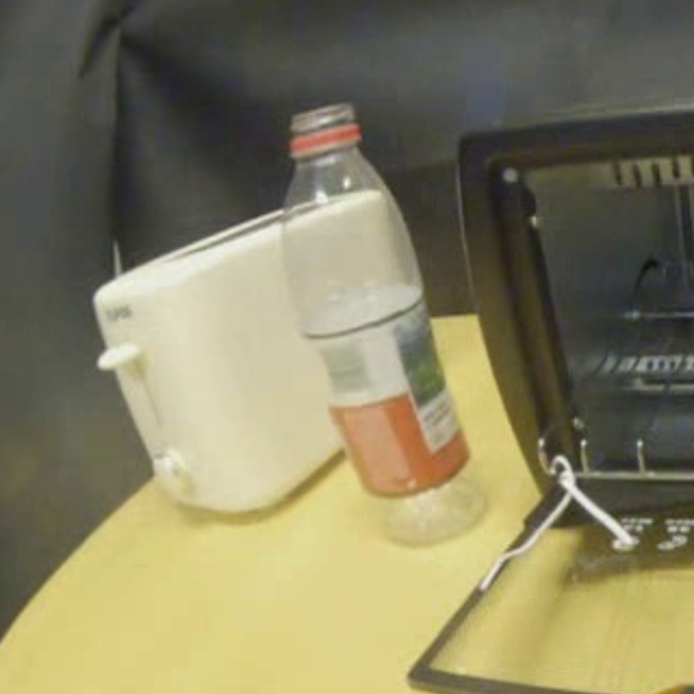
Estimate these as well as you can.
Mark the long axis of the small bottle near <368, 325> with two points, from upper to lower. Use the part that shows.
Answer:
<326, 106> and <449, 537>
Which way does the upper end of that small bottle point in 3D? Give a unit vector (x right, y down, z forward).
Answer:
[-0.29, -0.93, -0.24]
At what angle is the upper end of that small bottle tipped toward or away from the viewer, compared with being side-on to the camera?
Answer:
toward by 14 degrees
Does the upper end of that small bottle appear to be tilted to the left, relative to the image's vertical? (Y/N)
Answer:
Y
